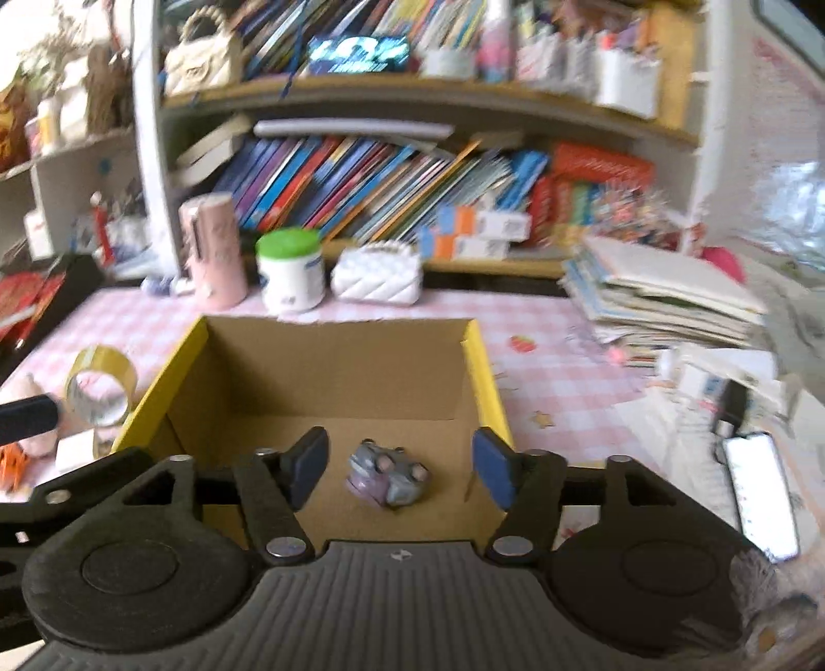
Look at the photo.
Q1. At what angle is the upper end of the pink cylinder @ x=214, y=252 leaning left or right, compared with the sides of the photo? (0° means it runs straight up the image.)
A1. 8° left

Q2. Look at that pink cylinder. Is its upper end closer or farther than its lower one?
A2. Closer

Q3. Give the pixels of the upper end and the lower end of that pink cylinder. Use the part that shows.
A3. x=207, y=194 and x=224, y=309

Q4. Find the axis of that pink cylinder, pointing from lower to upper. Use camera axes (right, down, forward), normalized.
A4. (0.07, -0.84, -0.53)

